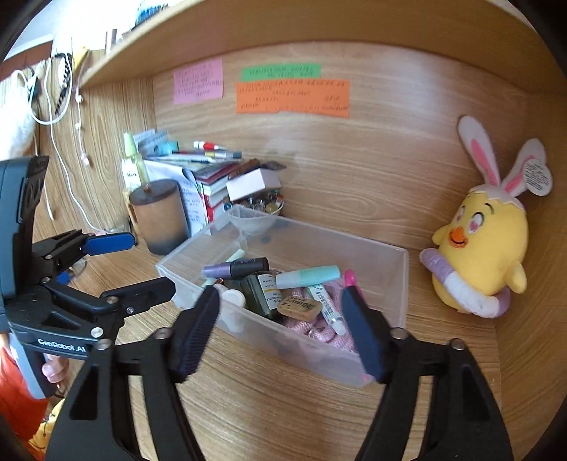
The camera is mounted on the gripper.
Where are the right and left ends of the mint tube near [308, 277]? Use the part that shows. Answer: [340, 271] and [276, 282]
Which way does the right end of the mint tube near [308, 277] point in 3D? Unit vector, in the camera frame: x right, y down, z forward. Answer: x=0.98, y=-0.17, z=-0.08
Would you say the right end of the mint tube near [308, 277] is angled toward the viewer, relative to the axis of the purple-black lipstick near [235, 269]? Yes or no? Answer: no
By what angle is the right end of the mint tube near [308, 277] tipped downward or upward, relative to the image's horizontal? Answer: 9° upward
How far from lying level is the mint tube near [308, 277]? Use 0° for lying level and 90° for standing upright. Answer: 11°
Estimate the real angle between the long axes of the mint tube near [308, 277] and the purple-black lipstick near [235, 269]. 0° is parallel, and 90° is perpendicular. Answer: 9°
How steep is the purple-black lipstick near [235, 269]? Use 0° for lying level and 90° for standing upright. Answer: 17°
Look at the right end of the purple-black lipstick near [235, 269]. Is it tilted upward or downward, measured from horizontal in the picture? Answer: upward
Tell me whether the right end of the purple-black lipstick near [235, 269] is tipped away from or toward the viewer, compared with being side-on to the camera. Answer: toward the viewer
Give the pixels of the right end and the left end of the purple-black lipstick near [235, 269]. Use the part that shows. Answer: [268, 264] and [202, 274]
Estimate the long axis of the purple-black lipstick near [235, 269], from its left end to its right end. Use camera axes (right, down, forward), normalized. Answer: x=0.95, y=-0.20, z=-0.23
